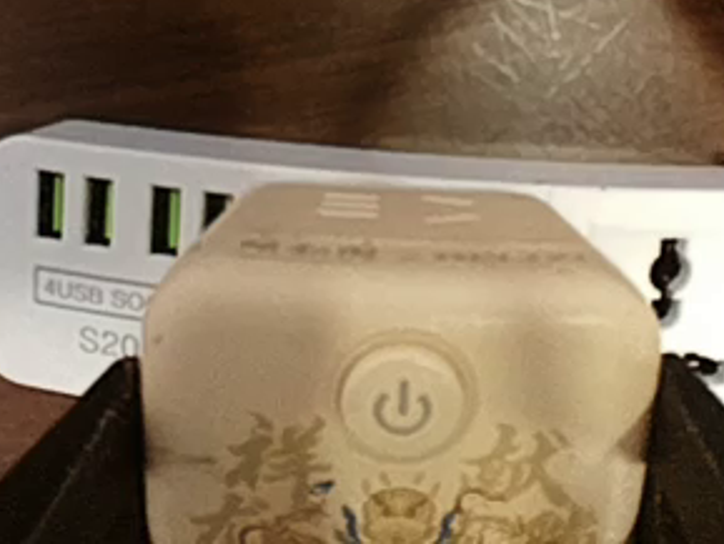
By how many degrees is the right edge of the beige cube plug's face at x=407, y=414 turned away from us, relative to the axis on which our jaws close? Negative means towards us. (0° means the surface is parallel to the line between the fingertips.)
1
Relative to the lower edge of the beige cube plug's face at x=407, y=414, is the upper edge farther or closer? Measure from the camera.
closer
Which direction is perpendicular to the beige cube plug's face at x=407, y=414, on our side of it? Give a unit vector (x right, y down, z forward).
(-0.01, 0.23, -0.97)
